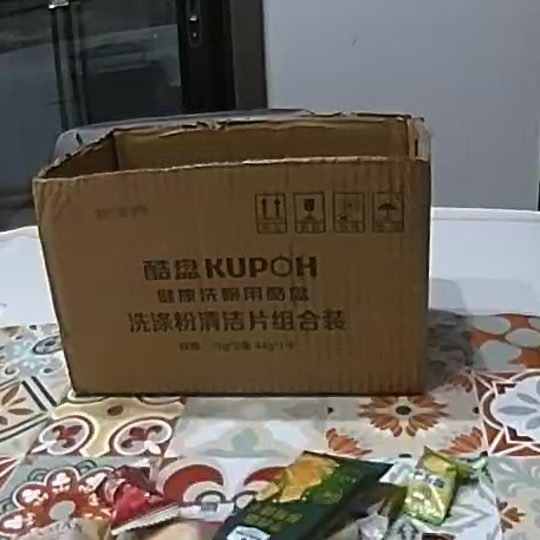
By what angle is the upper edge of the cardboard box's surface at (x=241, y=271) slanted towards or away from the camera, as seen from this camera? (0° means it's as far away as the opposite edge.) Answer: 23° towards.
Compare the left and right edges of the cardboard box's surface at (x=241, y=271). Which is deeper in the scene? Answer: Left.
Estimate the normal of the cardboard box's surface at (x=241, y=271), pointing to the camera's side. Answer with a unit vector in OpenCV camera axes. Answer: (-0.15, 0.39, -0.91)
